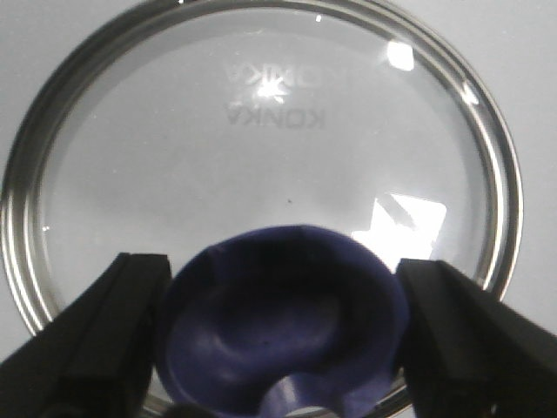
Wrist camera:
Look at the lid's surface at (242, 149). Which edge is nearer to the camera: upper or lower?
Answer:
upper
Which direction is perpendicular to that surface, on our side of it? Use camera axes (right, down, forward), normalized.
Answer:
x=0.06, y=0.33, z=-0.94
